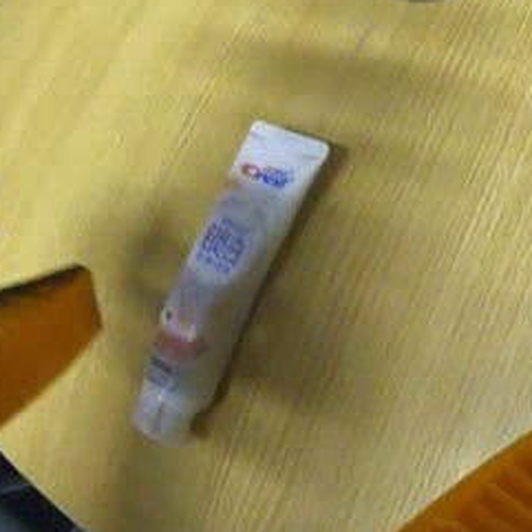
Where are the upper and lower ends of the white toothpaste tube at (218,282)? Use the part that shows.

(292,128) and (158,440)

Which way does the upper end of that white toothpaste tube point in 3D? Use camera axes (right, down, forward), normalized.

(0.39, -0.92, 0.02)

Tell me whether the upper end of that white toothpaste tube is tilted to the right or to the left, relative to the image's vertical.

to the right

